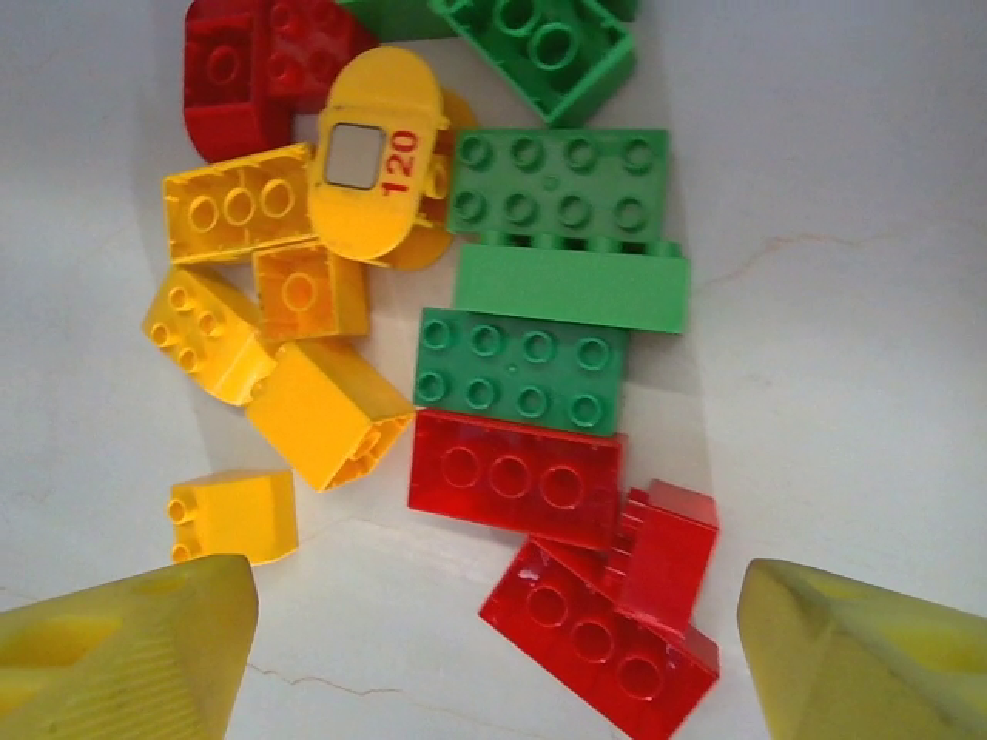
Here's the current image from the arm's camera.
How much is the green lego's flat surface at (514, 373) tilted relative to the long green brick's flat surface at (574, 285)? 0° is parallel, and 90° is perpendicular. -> 2 degrees
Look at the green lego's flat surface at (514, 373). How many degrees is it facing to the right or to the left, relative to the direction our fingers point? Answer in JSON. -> {"direction": "left", "degrees": 19}
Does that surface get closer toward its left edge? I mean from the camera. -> no
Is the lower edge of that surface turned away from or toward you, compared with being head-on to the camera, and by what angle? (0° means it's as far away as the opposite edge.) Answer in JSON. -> {"direction": "away", "degrees": 5}
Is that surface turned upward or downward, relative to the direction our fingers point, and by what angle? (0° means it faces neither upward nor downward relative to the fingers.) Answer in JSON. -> {"direction": "up", "degrees": 22}
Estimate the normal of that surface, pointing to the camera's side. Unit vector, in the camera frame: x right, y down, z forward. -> [-0.31, 0.08, -0.95]
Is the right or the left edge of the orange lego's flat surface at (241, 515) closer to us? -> left
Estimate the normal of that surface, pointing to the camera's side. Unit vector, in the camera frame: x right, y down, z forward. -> [0.50, -0.02, -0.86]
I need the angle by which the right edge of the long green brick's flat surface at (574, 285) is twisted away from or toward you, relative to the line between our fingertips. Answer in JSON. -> {"direction": "toward", "degrees": 18}
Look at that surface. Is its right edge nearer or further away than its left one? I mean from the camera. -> nearer
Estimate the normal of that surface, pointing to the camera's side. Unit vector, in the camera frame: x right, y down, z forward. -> [-0.32, 0.04, -0.95]
